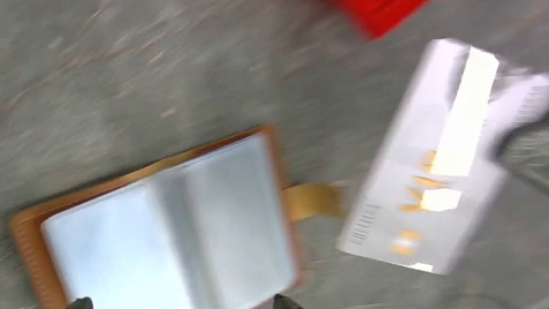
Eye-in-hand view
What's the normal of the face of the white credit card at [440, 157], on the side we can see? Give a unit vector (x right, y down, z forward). x=0.23, y=0.25, z=-0.94
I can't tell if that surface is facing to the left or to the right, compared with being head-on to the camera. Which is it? To the right.
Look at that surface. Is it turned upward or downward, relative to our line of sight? Downward.
